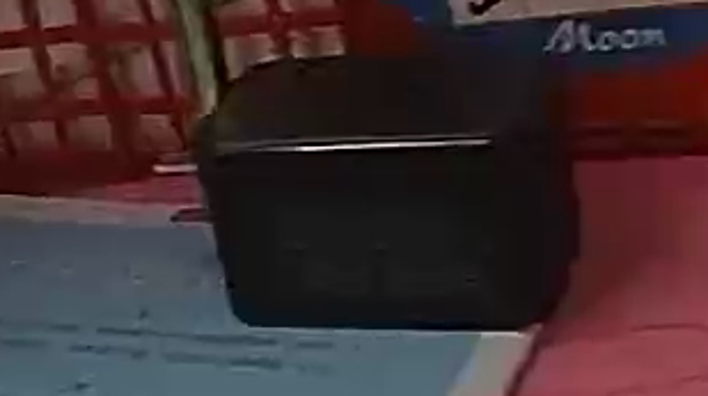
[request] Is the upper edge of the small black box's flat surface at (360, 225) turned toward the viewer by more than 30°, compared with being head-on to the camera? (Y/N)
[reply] N
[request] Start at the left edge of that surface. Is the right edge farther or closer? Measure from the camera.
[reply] closer
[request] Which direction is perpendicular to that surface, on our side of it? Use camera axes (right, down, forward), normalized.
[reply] x=-0.30, y=0.28, z=-0.91
